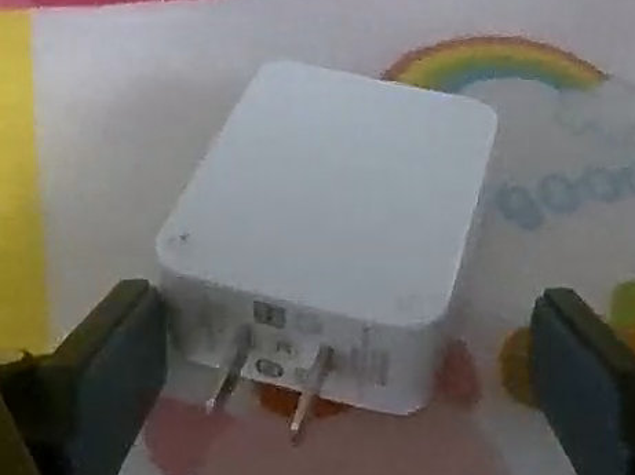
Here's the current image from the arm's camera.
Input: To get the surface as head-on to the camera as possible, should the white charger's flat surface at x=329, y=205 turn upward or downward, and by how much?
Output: turn it 45 deg down
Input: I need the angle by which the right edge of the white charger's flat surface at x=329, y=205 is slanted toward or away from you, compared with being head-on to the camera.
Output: 2 deg away
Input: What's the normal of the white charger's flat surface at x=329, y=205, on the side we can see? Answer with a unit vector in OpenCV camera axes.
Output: (0.02, -0.68, -0.73)
